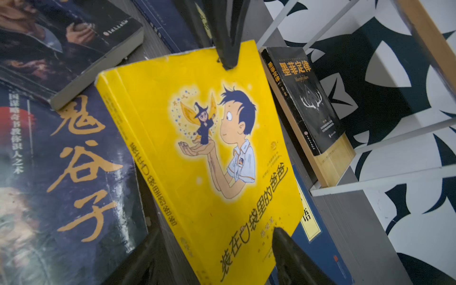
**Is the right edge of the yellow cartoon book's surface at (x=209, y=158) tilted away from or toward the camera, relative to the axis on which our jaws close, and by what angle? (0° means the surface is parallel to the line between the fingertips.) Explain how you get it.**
Normal (right, down, forward): [0.65, -0.05, -0.76]
Line between the fingertips: [1.00, 0.00, 0.07]
Result: away by 37°

